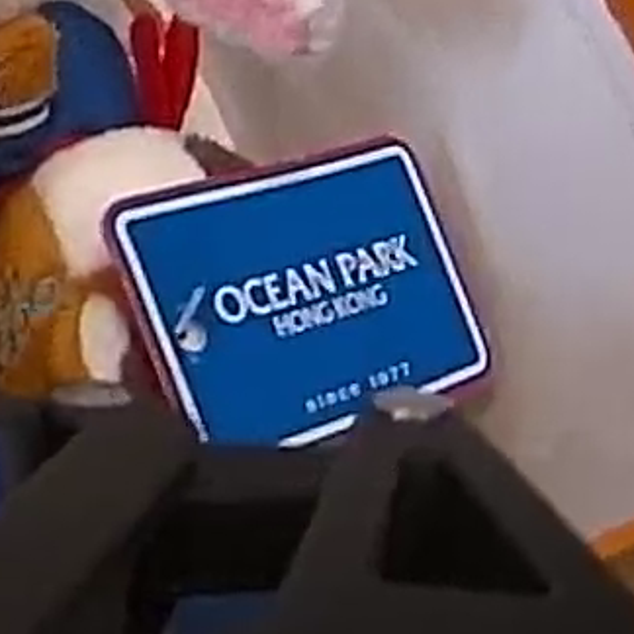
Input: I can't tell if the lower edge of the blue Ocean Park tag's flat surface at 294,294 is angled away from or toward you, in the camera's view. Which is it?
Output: toward
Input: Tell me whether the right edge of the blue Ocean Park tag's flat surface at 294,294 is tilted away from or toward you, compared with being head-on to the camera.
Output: away
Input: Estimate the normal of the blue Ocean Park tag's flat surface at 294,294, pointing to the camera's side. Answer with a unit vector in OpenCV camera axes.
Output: [0.59, -0.39, -0.71]
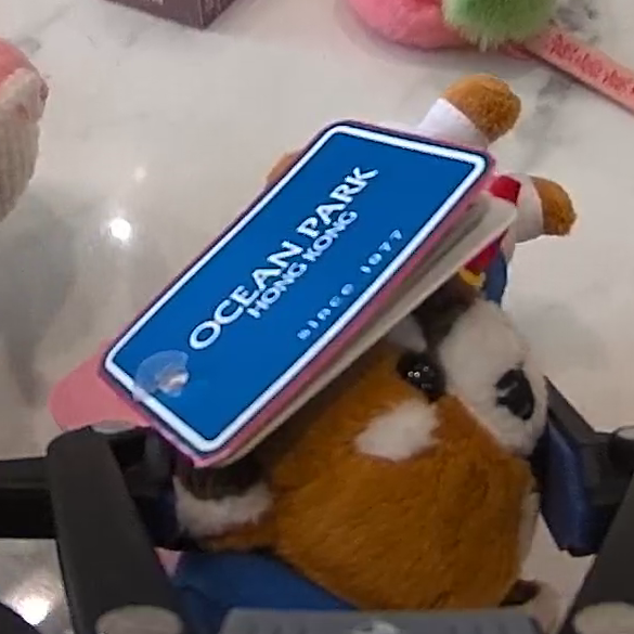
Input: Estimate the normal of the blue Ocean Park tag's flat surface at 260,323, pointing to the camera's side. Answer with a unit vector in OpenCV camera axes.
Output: [-0.40, -0.58, -0.71]
